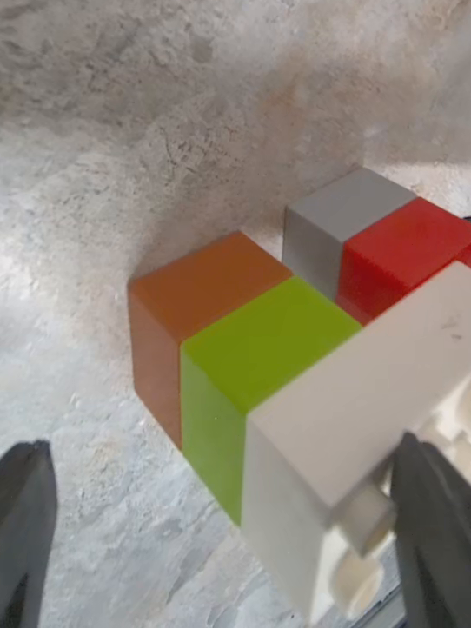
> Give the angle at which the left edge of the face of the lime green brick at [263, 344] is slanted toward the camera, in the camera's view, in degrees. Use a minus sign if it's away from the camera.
5
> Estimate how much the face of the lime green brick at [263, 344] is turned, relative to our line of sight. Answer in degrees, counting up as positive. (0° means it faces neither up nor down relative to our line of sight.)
40
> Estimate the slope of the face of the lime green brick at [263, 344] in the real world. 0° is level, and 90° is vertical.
86 deg
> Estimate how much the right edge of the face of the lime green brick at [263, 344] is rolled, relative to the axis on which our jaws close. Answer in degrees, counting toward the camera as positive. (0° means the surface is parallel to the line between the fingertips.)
-2
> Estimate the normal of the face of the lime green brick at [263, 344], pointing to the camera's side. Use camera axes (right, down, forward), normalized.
(0.03, -0.68, -0.73)
